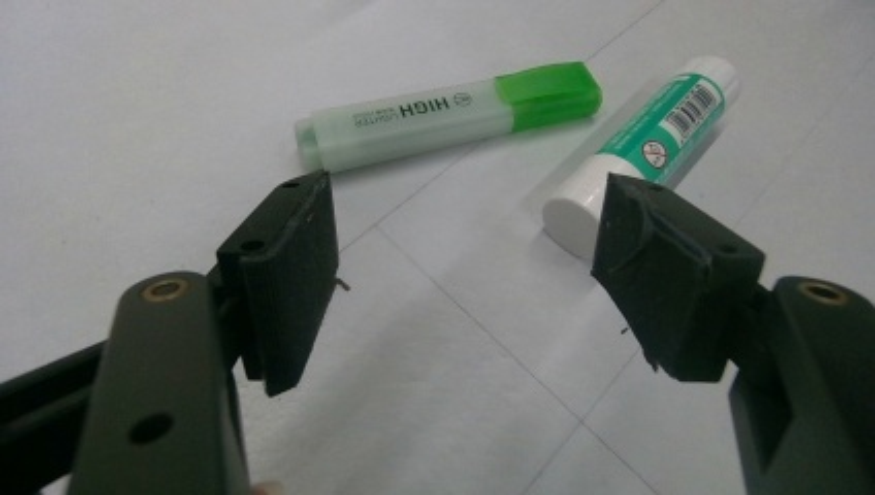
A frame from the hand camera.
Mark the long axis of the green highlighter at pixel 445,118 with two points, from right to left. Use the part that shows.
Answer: 600,85 and 297,150
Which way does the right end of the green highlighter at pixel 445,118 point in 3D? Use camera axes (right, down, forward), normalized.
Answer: x=0.95, y=-0.26, z=0.17
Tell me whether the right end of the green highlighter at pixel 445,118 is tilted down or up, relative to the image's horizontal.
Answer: Up.
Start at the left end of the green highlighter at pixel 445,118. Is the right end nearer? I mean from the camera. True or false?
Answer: False.
